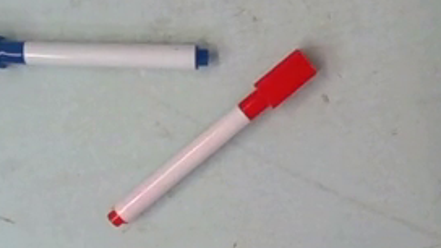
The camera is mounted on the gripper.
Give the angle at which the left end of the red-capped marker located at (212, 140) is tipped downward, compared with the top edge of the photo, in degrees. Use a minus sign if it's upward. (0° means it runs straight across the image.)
40
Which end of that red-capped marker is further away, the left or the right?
the left end
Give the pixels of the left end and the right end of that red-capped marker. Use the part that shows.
(112, 223) and (308, 60)
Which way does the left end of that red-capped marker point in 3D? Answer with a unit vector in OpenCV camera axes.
x=-0.76, y=0.64, z=0.16
